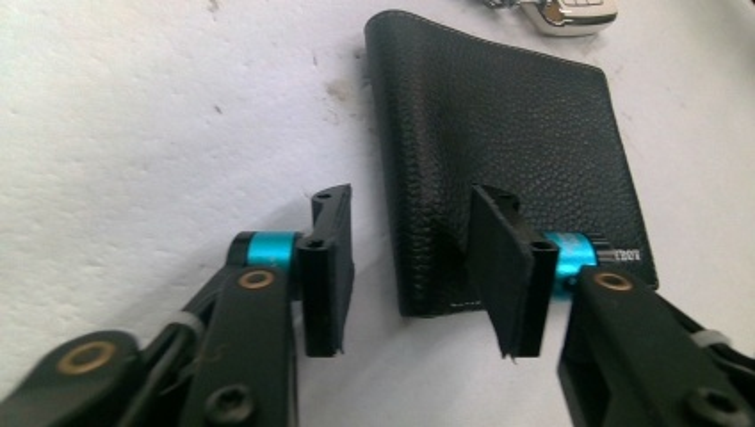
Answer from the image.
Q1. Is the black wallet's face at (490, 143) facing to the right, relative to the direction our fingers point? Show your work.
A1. Normal (right, down, forward): [0.39, -0.26, -0.88]
Fingers: [0.00, -0.30, 0.95]
Result: Yes

